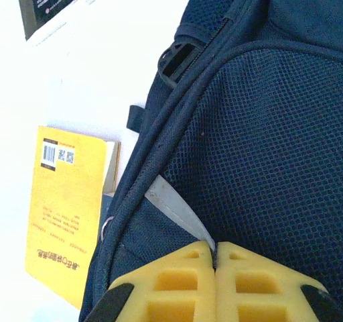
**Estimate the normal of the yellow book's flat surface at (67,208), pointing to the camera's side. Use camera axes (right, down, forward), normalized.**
(-0.58, 0.01, -0.81)

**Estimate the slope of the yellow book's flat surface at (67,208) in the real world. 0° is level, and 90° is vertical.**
0 deg

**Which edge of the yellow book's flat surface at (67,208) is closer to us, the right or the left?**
the right edge

